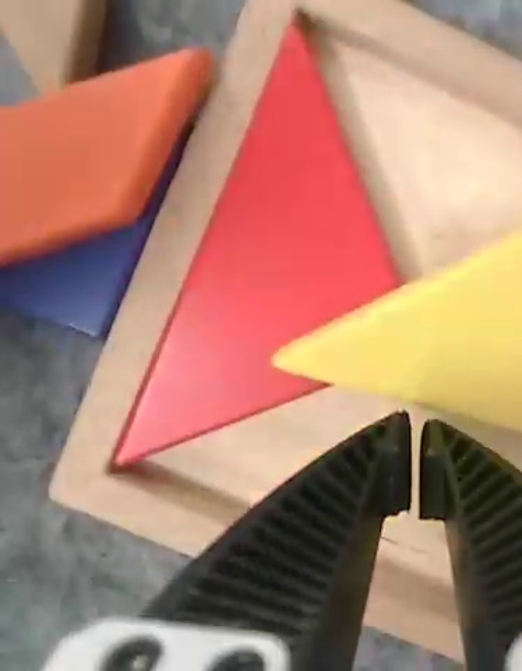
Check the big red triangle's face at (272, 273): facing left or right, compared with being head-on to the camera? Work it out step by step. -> Normal (right, down, forward): (-0.24, 0.13, -0.96)
Result: Left
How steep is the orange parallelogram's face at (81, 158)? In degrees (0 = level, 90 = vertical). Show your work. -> Normal (right, down, forward): (-0.19, 0.03, -0.98)
Up: (-0.20, 0.12, -0.97)
Result: 5 degrees
